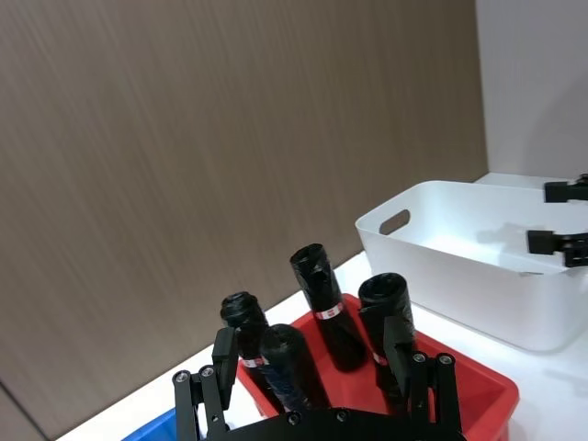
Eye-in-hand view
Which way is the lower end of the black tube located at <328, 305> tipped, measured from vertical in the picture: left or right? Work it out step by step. Ends: lower <353, 370>; upper <306, 246>
Result: Right
